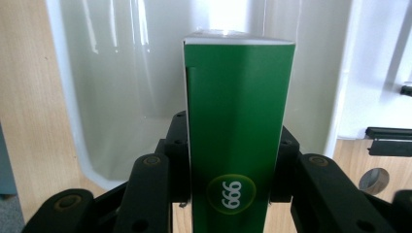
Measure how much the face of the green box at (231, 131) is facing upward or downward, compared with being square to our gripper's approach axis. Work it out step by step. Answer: Normal (right, down, forward): [0.00, 0.36, -0.93]
Fingers: [-0.01, -0.30, 0.96]
Result: Down by 4°
